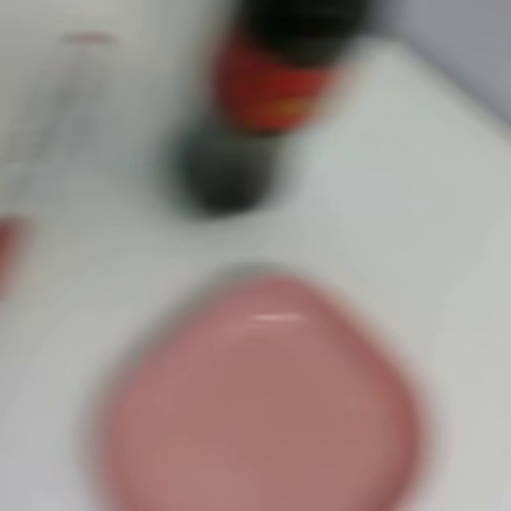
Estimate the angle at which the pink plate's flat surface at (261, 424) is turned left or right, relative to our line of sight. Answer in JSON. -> {"direction": "right", "degrees": 13}
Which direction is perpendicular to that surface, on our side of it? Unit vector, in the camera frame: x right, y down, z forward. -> x=0.22, y=-0.29, z=-0.93
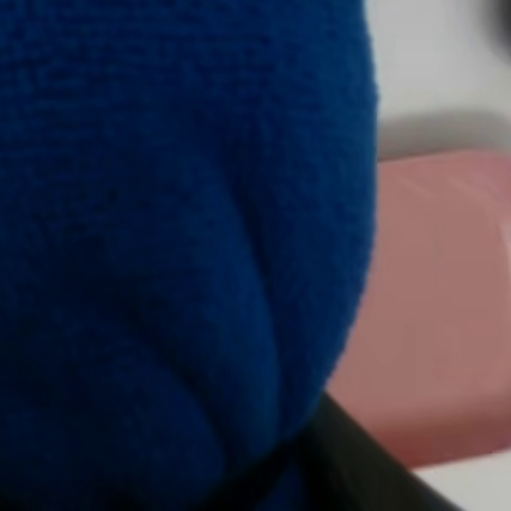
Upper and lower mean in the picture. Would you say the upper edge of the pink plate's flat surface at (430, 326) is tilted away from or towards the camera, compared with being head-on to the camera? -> towards
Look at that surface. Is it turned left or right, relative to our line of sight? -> right
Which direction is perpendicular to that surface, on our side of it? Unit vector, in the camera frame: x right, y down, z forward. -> x=0.21, y=0.28, z=-0.94
